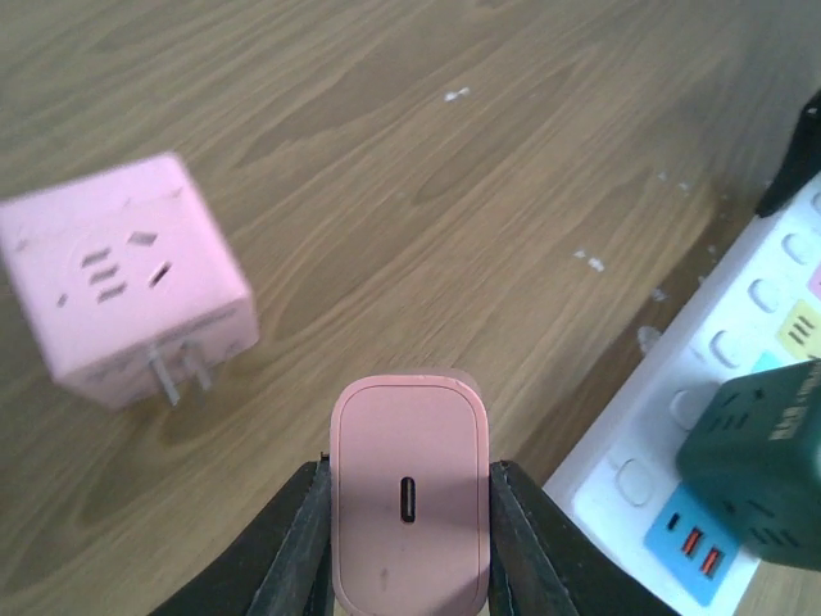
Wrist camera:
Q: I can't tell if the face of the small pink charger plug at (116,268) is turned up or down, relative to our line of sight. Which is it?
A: Up.
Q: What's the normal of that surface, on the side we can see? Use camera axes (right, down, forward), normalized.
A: x=0.24, y=-0.34, z=-0.91
